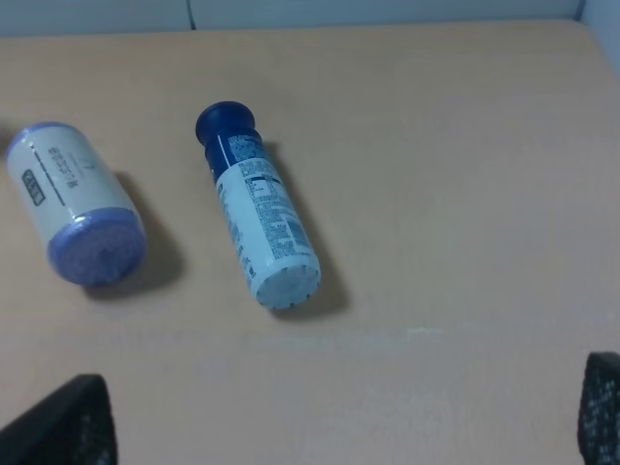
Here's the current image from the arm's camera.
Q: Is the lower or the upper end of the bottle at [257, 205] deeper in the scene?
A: The upper end
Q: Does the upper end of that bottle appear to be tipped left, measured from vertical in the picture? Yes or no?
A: Yes
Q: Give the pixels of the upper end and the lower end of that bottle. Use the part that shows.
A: [218, 102] and [294, 304]
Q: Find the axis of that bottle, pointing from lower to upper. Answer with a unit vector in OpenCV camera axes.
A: [-0.32, -0.74, 0.59]
